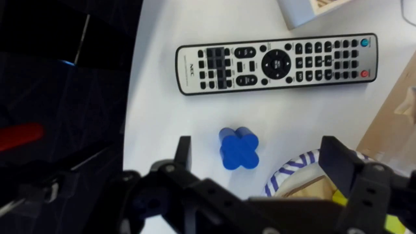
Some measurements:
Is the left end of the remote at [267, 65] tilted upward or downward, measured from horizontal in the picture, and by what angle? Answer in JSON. {"direction": "down", "degrees": 4}
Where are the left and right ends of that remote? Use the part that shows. [176, 72] and [378, 57]
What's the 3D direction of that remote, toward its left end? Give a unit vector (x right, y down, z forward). (-1.00, 0.08, -0.03)
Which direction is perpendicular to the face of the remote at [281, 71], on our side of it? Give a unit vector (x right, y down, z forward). (0.04, 0.13, -0.99)
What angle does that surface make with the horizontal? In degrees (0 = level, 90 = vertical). 0 degrees.
